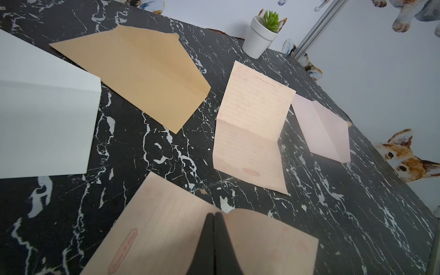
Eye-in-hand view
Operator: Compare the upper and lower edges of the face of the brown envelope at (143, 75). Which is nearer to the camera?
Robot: Lower
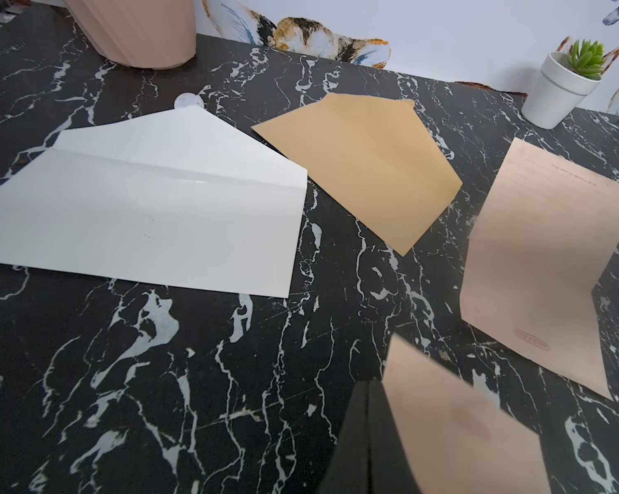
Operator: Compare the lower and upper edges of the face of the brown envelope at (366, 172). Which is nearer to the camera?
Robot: Lower
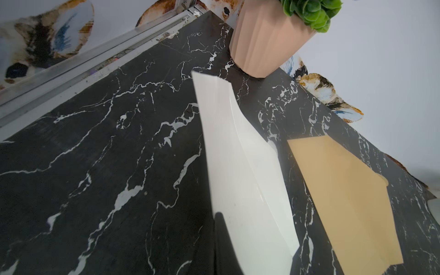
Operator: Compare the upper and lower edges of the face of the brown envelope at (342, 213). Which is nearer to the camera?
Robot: Lower
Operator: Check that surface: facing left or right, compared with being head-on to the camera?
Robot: Right
